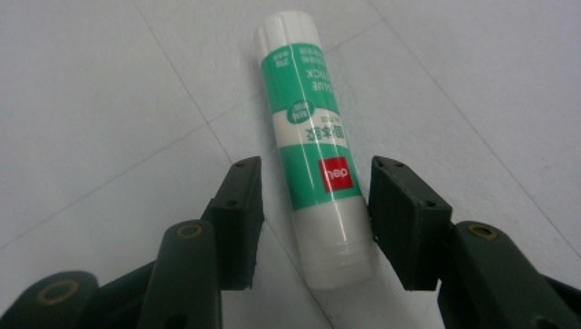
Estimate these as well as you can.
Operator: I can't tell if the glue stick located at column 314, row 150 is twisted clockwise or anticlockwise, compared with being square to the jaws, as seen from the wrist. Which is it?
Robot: anticlockwise
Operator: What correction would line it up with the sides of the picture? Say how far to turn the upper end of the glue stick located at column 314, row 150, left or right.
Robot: turn it right by 13°
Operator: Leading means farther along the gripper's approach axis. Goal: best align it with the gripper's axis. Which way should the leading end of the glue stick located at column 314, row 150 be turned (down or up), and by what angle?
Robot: turn it down by 63°
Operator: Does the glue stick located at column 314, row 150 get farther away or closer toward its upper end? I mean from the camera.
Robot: farther away
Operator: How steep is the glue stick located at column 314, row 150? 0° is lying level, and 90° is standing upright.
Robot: 3°
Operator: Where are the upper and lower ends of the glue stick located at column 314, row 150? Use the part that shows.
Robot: column 281, row 12 and column 346, row 285
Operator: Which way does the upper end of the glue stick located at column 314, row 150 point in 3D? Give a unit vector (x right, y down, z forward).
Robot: x=-0.22, y=-0.97, z=0.14
